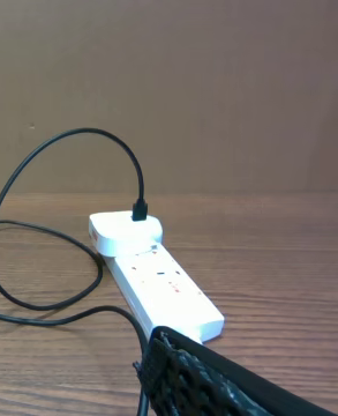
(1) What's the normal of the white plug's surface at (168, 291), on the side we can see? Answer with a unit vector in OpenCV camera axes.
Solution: [0.14, -0.89, -0.44]
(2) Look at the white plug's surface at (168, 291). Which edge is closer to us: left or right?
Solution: the left edge
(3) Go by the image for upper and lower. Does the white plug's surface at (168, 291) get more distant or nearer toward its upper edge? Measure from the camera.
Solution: more distant
